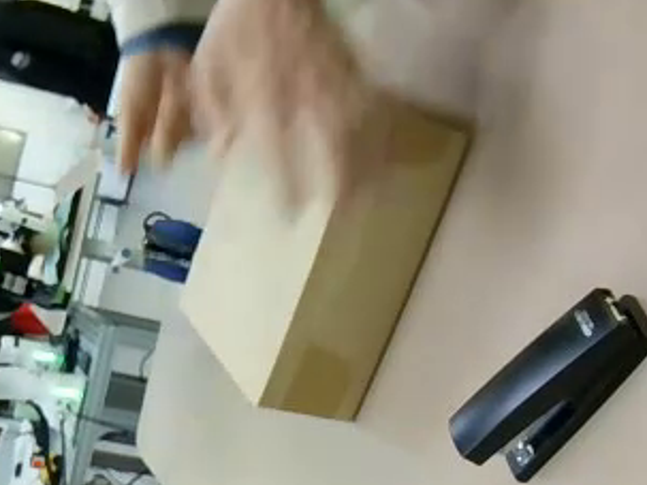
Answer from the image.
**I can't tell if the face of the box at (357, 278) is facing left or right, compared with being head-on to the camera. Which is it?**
Right

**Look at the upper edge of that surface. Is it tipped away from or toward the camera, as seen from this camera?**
Toward the camera

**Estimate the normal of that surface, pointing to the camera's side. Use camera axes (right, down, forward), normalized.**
[0.39, 0.35, -0.85]

